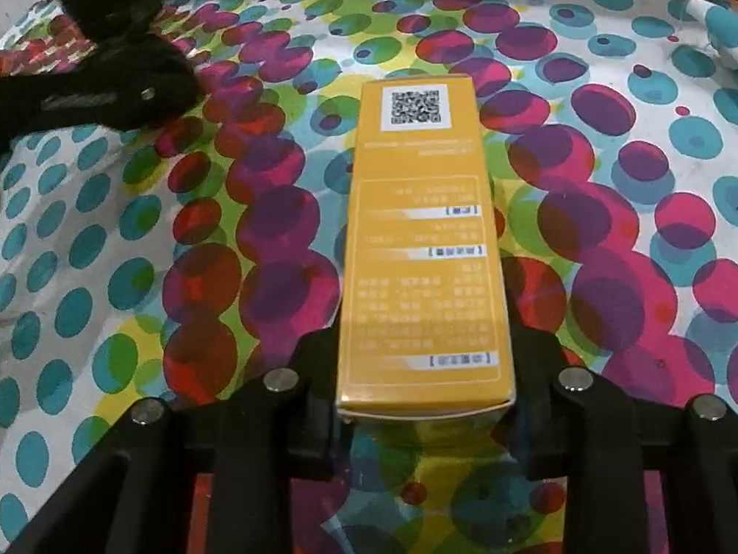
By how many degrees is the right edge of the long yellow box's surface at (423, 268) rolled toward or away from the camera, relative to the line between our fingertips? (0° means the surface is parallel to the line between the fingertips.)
2° toward

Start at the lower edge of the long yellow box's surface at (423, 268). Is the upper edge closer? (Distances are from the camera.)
no

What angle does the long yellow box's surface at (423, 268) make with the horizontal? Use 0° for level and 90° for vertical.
6°

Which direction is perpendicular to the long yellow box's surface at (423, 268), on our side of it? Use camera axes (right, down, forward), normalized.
x=-0.12, y=-0.44, z=-0.89

